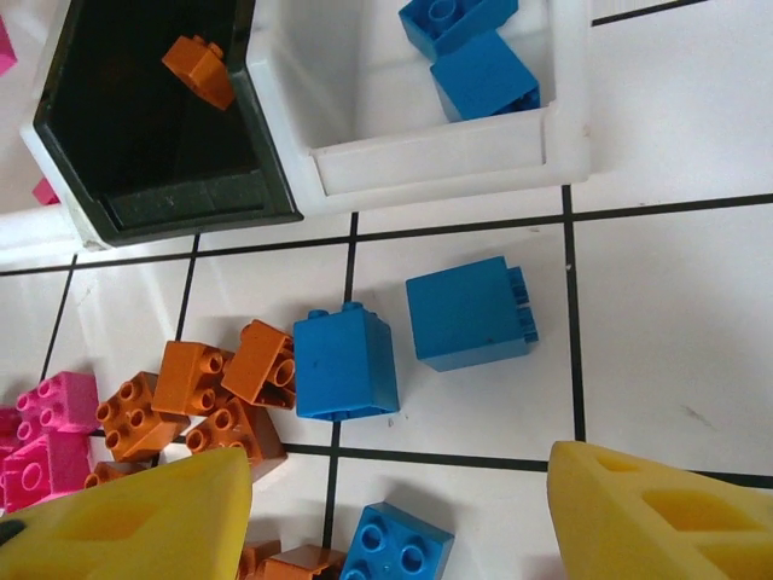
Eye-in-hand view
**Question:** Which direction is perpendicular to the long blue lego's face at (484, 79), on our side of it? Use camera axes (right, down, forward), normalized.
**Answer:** [-0.35, -0.28, -0.90]

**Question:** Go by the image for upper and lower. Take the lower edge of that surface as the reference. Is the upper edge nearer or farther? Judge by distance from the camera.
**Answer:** Farther.

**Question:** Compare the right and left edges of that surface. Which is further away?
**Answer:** The left edge.

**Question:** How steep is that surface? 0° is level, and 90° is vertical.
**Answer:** 1 degree.

